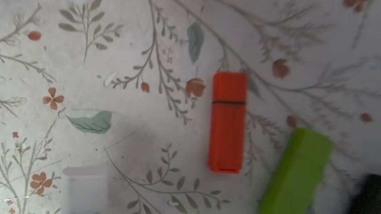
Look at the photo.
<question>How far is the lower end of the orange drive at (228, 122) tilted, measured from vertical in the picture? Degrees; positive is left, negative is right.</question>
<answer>2</answer>
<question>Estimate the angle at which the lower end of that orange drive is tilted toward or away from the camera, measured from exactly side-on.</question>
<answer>toward by 1°</answer>
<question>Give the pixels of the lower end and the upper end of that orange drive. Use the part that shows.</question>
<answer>(226, 173) and (230, 70)</answer>
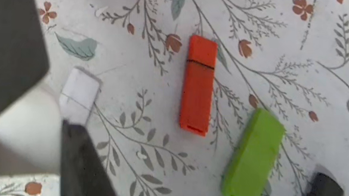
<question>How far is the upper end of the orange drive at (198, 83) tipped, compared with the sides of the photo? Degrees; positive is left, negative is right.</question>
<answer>-7</answer>
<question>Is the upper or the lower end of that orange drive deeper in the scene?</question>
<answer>upper</answer>
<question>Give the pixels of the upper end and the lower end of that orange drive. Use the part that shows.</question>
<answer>(204, 36) and (192, 133)</answer>
